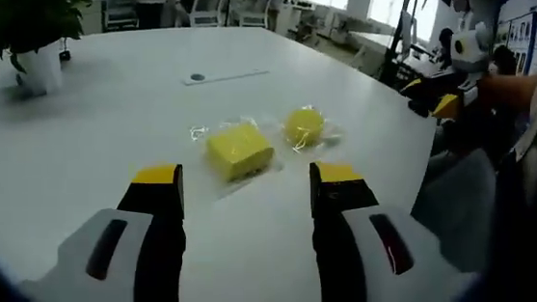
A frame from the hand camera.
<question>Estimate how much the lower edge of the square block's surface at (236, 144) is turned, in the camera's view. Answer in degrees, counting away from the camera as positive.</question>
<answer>-47</answer>
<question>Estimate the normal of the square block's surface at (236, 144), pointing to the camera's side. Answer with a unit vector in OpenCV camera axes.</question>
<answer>x=0.18, y=-0.71, z=-0.68</answer>
